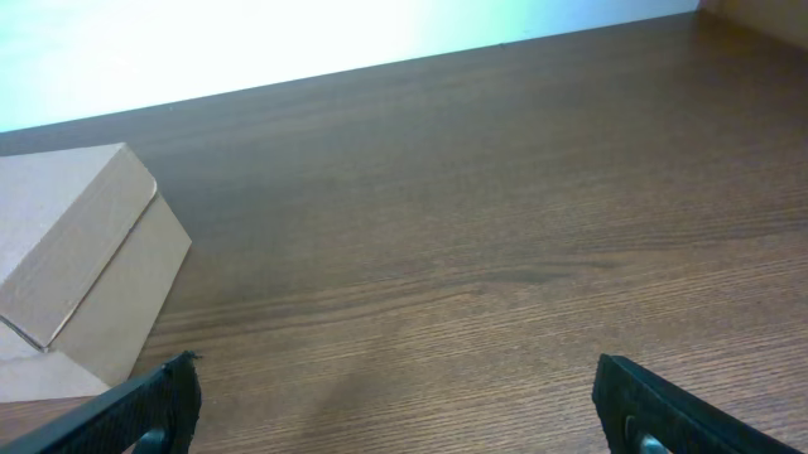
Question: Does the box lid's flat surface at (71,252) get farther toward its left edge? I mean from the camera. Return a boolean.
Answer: False

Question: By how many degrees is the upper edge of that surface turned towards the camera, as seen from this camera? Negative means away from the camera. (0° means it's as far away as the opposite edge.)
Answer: -3

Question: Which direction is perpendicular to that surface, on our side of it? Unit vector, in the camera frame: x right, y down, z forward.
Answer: (0.99, -0.06, -0.09)

